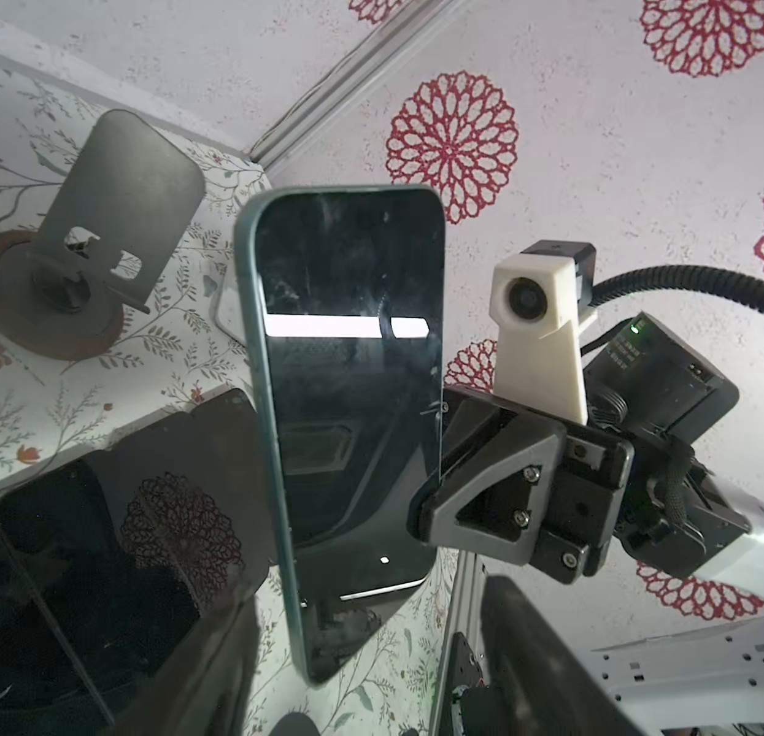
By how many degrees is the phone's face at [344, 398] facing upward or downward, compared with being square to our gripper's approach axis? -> 5° upward
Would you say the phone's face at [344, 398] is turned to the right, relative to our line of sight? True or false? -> True
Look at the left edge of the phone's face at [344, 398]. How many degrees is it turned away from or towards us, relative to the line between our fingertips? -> 33° towards us
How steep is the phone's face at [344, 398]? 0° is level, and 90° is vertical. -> 53°
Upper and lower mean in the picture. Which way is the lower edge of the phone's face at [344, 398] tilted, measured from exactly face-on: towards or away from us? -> Away from us
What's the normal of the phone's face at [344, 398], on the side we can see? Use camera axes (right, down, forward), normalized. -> (0.57, 0.31, -0.76)
